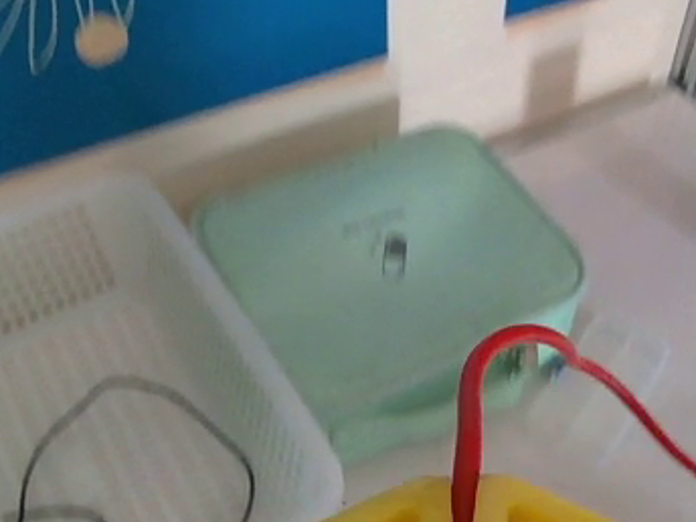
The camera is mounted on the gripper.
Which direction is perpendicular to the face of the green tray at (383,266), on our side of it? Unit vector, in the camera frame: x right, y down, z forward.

[-0.04, -0.64, -0.77]

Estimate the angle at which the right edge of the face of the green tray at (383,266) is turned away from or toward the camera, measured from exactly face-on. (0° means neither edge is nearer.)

Toward by 1°

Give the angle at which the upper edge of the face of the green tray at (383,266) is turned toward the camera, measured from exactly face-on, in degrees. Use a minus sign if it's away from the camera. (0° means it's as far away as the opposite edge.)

-40

